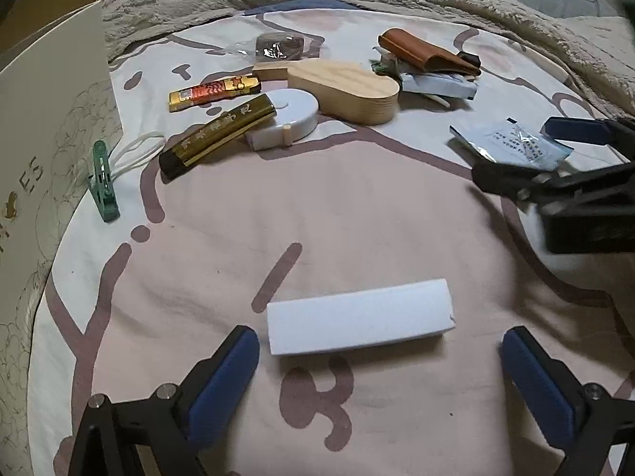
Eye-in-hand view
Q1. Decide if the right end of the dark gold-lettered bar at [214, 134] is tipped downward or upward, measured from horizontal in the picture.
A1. Up.

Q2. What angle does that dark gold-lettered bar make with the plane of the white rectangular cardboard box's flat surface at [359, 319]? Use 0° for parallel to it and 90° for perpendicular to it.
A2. 3 degrees.

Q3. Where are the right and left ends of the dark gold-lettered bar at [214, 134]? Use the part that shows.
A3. [272, 101] and [160, 173]

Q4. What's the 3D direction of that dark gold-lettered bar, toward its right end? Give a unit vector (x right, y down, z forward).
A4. x=0.84, y=-0.53, z=0.06

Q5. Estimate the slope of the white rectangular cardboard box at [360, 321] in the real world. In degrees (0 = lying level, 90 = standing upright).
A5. 7 degrees.

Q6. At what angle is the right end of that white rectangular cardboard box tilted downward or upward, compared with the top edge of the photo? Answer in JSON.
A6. {"direction": "up", "degrees": 8}

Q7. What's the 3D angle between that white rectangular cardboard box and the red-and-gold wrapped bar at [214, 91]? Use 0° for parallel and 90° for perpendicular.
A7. 25 degrees.

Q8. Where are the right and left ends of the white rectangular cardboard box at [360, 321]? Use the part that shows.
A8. [453, 305] and [267, 332]

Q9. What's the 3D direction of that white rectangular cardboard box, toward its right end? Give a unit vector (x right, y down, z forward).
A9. x=0.99, y=-0.13, z=-0.09

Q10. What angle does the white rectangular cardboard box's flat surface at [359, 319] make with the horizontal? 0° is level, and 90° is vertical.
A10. 11 degrees.

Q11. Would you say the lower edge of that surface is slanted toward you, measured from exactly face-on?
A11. Yes.

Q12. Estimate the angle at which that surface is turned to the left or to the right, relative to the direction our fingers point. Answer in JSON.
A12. {"direction": "right", "degrees": 2}

